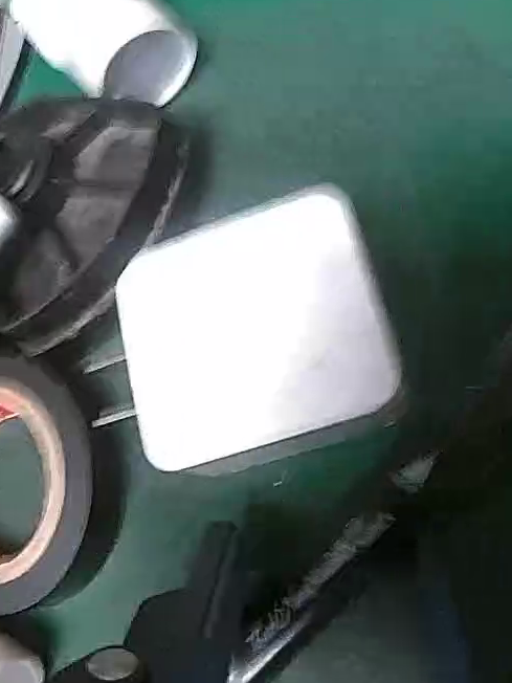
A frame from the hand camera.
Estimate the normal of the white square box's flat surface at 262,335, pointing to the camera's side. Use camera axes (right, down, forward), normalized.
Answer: (-0.30, -0.22, -0.93)
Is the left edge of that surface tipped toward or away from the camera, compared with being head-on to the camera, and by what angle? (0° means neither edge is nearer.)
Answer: 18° away.
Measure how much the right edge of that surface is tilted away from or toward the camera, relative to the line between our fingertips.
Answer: 11° toward.
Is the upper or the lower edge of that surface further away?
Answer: Upper.
